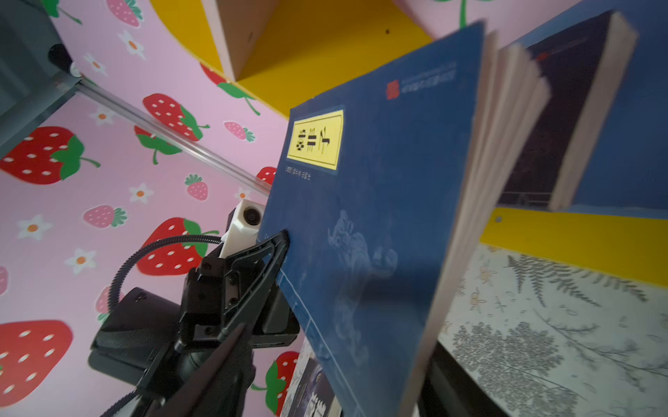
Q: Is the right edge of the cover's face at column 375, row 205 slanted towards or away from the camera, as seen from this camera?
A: Towards
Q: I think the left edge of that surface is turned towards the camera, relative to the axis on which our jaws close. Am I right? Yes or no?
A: No
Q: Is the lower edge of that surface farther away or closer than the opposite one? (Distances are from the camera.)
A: Closer
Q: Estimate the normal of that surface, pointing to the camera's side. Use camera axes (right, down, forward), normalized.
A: x=-0.85, y=-0.17, z=-0.50
